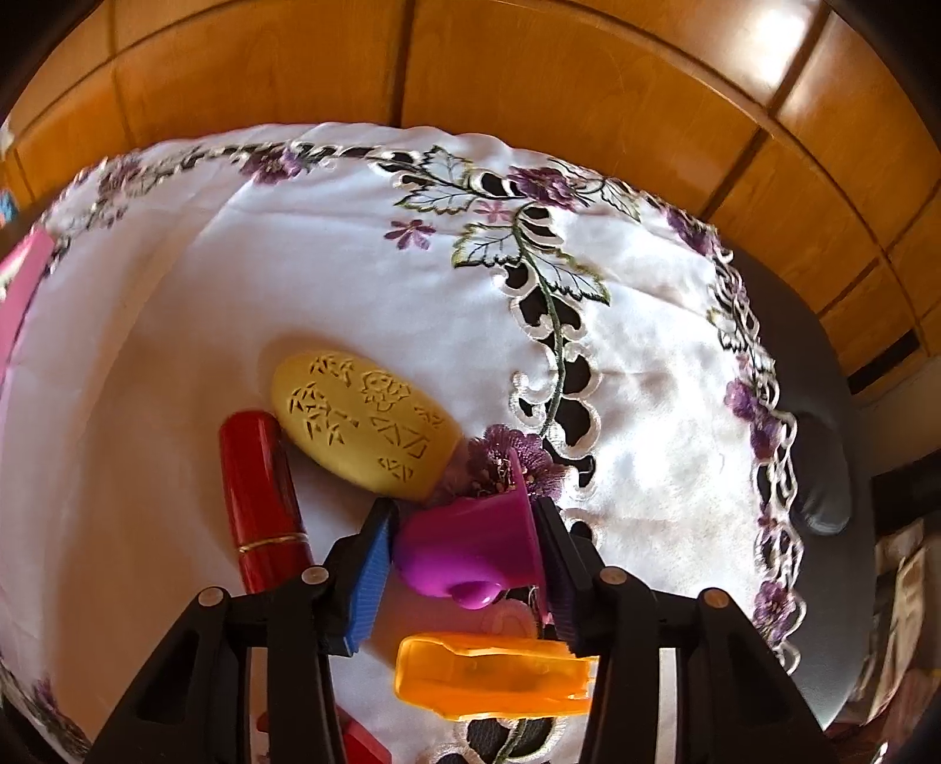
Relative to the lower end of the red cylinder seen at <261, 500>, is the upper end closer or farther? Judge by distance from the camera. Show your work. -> Ends: upper <248, 410>; lower <282, 589>
Axis, lower to upper (right, down, forward): [-0.35, -0.84, 0.42]
Result: farther
